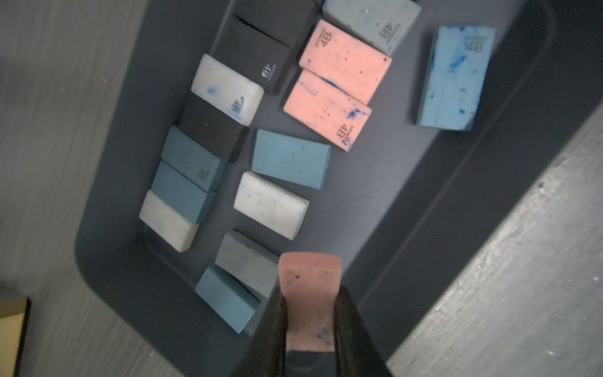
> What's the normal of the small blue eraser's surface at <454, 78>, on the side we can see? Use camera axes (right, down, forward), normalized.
x=-0.24, y=0.14, z=-0.96
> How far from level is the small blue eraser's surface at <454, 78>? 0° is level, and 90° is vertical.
1°.
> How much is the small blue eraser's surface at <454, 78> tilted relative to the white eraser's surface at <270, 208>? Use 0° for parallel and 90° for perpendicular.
4°.
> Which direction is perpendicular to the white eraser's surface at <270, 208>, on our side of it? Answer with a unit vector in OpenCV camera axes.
x=-0.28, y=0.20, z=-0.94
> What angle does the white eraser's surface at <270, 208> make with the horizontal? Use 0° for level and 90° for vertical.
3°.
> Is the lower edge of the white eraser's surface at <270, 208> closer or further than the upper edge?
Further.
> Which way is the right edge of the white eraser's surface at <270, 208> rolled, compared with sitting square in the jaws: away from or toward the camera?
Toward.
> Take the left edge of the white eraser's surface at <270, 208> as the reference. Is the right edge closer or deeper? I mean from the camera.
Closer.
